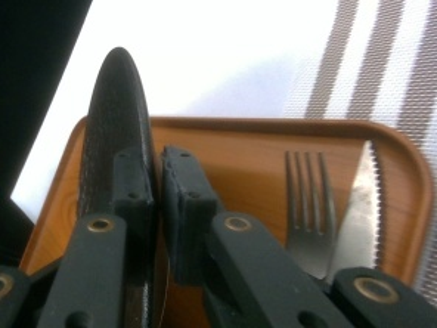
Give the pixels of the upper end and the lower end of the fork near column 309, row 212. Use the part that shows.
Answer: column 305, row 151 and column 313, row 278
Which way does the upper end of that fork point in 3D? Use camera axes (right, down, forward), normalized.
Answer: [0.06, -0.91, 0.40]
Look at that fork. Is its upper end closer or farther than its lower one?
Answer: farther
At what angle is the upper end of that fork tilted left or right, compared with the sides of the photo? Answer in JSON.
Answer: {"direction": "left", "degrees": 3}
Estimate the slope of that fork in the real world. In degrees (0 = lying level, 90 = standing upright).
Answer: 1°
